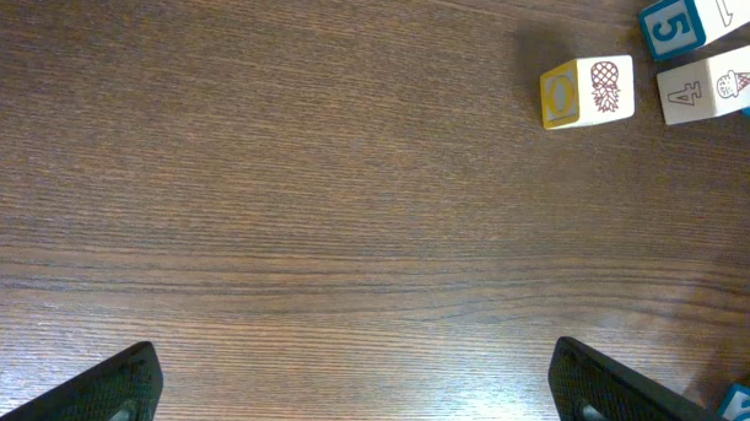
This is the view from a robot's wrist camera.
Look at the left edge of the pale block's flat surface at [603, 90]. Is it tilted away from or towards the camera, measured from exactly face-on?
towards the camera
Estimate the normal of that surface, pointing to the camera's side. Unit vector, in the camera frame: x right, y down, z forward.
[0.19, 0.06, -0.98]
